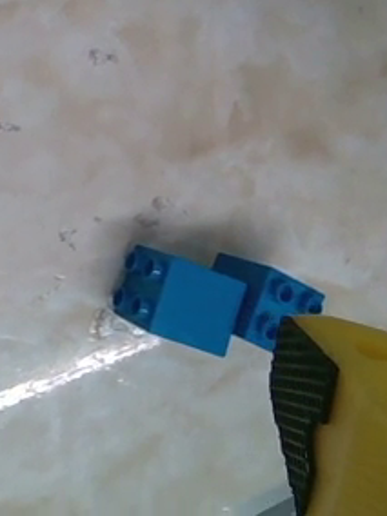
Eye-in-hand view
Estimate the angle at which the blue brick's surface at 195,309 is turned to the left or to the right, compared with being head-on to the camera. Right by 31°
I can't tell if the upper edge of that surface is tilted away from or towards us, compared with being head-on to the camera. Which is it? Towards
